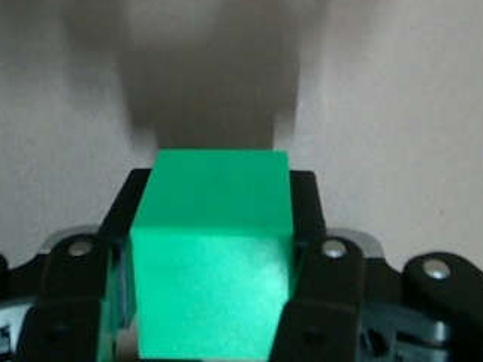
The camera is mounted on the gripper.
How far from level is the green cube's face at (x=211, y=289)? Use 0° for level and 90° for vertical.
7°
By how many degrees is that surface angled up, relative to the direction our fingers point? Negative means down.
-8
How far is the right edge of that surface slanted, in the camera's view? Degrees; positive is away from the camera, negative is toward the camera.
-4
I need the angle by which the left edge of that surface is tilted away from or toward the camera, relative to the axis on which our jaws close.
Toward by 1°
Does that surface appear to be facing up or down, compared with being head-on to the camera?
Down
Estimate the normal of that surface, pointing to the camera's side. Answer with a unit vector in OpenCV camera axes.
(-0.02, 0.49, -0.87)
